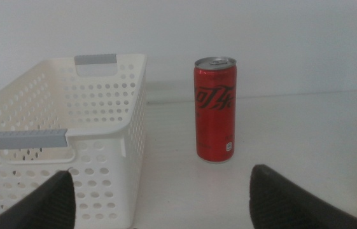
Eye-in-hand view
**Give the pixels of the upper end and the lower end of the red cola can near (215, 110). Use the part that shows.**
(214, 57) and (215, 162)

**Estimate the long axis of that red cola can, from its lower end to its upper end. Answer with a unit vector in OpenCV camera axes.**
[-0.07, -0.88, -0.48]

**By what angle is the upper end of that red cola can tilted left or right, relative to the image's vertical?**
1° left

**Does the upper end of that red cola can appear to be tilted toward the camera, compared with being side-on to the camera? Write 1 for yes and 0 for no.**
1

